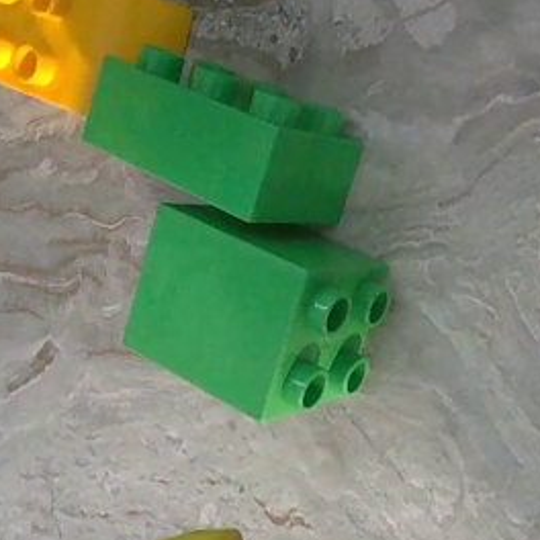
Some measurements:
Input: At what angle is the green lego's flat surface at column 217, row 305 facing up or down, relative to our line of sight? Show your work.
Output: Normal (right, down, forward): x=-0.59, y=0.04, z=-0.81
Result: Down by 6 degrees
